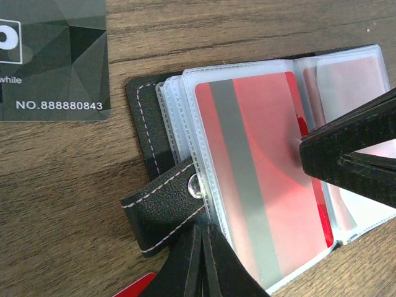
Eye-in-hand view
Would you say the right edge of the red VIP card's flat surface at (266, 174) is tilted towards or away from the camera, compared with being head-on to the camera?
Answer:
Away
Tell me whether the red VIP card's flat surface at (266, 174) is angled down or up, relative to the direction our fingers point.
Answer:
Up
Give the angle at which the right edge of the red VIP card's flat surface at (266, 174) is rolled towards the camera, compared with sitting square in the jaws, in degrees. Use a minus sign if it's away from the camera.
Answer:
-25
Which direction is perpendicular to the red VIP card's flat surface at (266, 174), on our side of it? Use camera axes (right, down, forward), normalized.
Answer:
[0.40, -0.07, -0.91]
